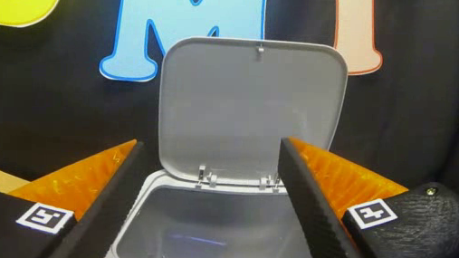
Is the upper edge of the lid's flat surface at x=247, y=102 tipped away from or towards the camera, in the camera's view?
towards the camera
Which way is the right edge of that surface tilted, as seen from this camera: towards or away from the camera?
away from the camera
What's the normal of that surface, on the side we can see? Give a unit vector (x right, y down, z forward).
(0.08, 0.50, -0.86)
